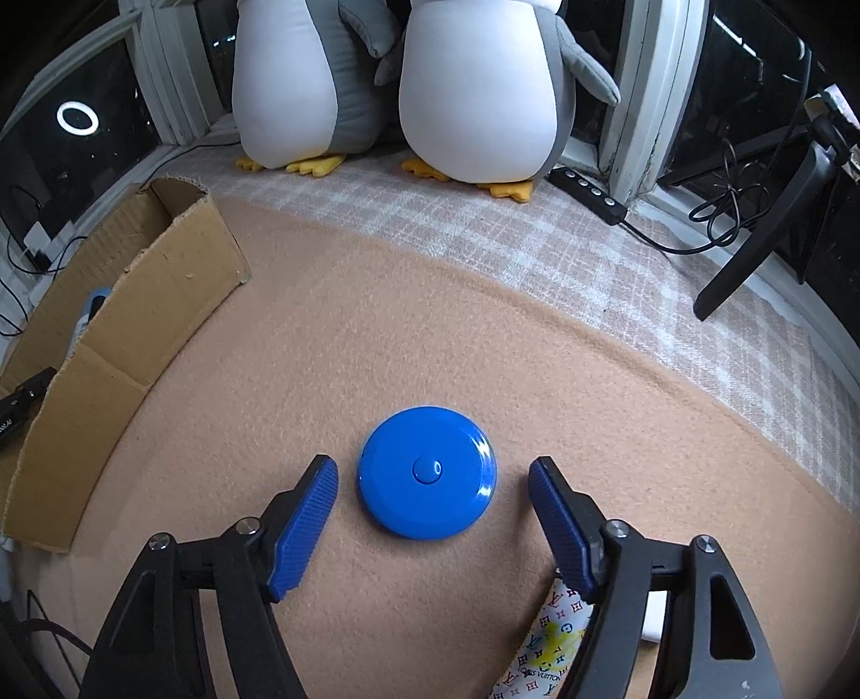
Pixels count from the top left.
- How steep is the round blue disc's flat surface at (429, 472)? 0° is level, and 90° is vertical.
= 2 deg
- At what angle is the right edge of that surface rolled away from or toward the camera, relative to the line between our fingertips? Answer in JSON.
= {"direction": "toward", "degrees": 2}
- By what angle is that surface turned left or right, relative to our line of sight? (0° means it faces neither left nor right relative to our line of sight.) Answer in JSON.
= {"direction": "left", "degrees": 2}
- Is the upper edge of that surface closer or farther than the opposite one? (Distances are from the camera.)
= farther
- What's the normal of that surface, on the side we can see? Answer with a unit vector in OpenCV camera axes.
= [-0.04, -0.50, -0.86]
